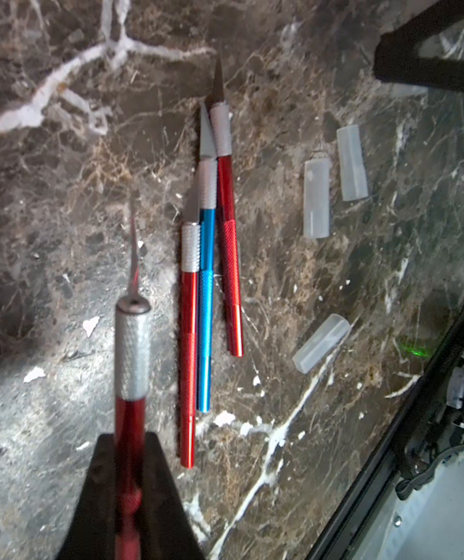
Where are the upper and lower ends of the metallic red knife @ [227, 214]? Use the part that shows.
[216, 54] and [236, 356]
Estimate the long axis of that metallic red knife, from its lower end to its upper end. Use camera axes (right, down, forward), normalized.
x=-0.06, y=-0.96, z=-0.29
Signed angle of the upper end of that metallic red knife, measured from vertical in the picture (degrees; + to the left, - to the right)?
4
